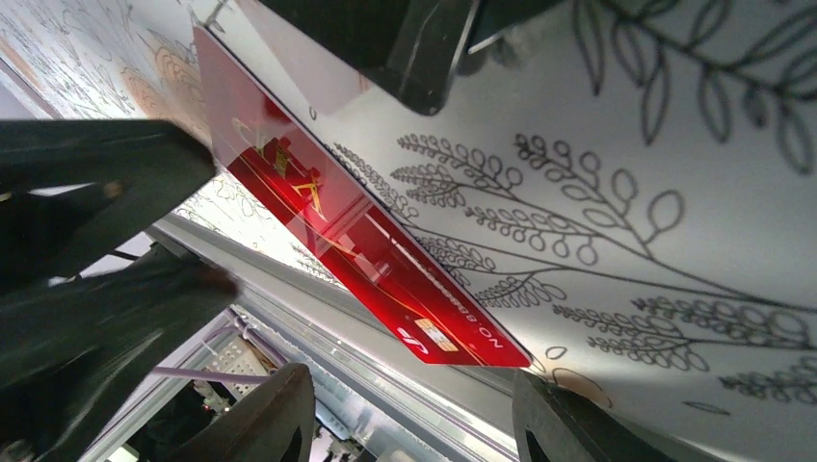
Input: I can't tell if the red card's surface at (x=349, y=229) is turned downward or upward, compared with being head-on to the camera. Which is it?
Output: Down.
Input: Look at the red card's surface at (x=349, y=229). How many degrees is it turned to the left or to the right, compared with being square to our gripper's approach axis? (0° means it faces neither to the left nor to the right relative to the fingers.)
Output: 40 deg left.
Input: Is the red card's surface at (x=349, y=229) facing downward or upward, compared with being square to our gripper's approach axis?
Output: Down.
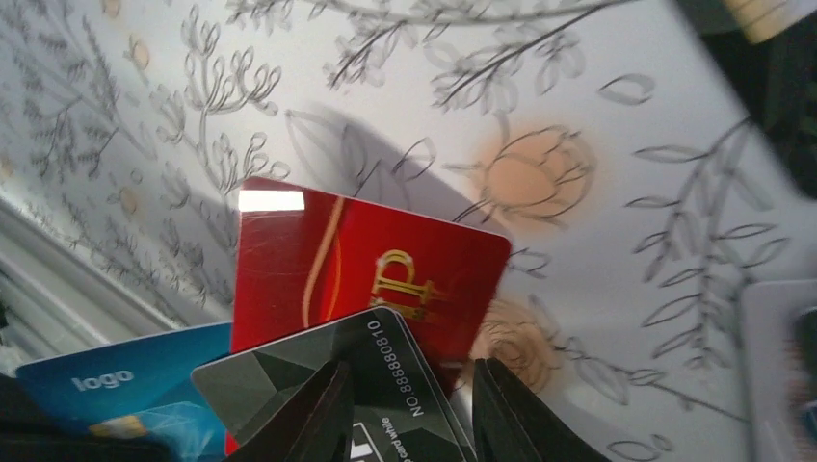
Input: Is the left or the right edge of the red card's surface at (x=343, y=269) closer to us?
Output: Right.
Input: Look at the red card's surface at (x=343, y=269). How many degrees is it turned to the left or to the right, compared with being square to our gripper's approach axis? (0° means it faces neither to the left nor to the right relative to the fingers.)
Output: 3 deg left.
